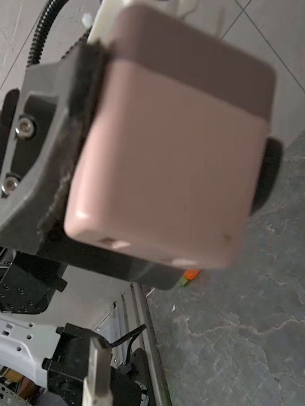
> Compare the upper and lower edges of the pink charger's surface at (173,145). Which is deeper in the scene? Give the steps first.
Normal (right, down, forward): [0.35, -0.10, -0.93]
Result: Upper
